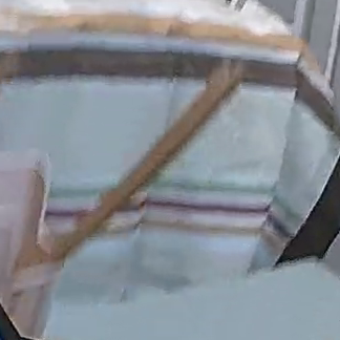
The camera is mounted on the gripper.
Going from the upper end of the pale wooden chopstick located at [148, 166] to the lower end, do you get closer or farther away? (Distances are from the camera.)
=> farther away
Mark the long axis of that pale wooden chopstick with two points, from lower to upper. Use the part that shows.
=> [49, 261] and [239, 66]
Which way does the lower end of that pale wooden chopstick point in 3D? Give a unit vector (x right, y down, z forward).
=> [-0.72, 0.68, 0.16]
